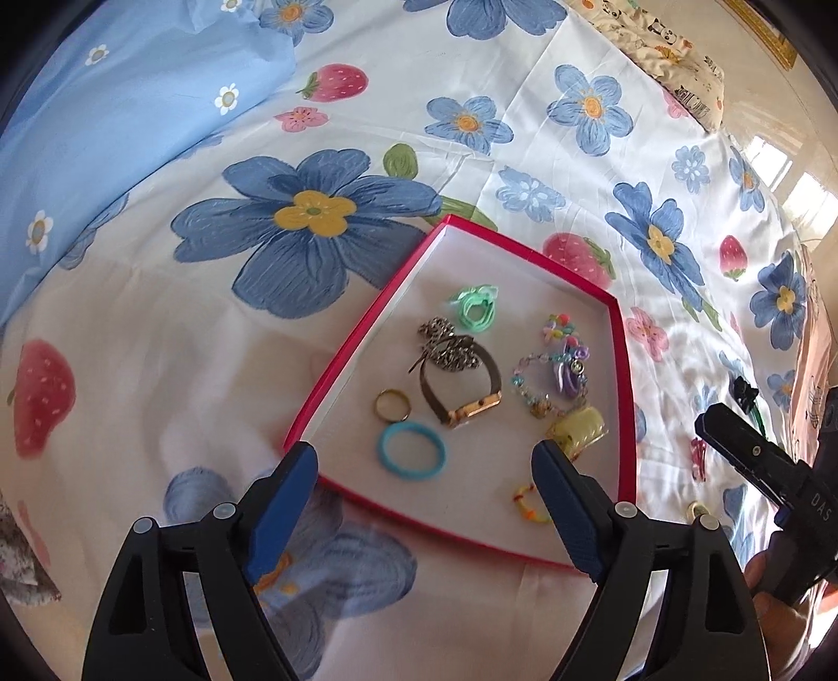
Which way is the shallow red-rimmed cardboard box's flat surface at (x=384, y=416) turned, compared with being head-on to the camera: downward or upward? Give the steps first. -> Normal (right, down, forward): x=0.24, y=-0.61, z=-0.75
Result: up
